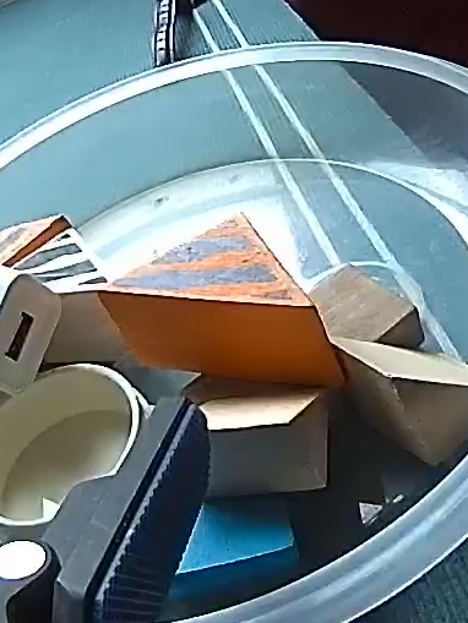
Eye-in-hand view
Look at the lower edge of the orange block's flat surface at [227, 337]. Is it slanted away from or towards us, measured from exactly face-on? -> Away from us.
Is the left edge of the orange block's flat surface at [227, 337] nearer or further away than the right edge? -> Further away.
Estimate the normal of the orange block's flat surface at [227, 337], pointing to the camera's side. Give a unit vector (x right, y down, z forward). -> [-0.37, 0.73, -0.58]
